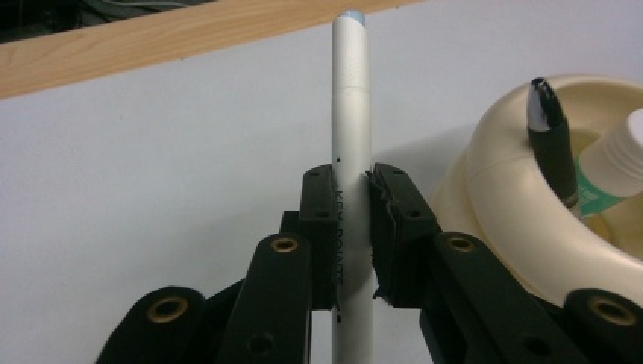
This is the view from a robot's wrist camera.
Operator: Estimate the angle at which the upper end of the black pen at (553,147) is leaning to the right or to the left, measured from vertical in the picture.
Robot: Left by 15°.
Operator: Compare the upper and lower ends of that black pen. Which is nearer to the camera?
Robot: Upper.
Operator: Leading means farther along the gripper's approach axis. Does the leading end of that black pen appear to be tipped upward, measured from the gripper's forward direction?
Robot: No.
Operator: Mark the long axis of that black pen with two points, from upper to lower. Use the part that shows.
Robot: (534,79) and (571,216)
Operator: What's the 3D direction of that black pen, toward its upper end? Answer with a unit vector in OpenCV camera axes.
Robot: (-0.56, -0.63, -0.53)
